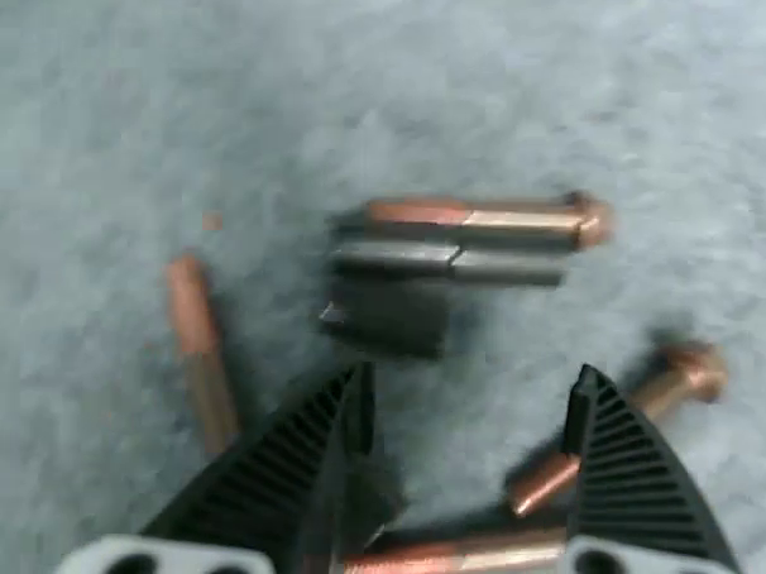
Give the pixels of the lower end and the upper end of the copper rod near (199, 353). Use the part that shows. (223, 452) and (176, 256)
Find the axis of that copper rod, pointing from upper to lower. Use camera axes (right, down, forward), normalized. (0.34, 0.86, -0.37)
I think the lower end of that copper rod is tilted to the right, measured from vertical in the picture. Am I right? yes
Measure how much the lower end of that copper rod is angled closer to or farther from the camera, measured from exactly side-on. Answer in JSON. {"direction": "closer", "degrees": 22}
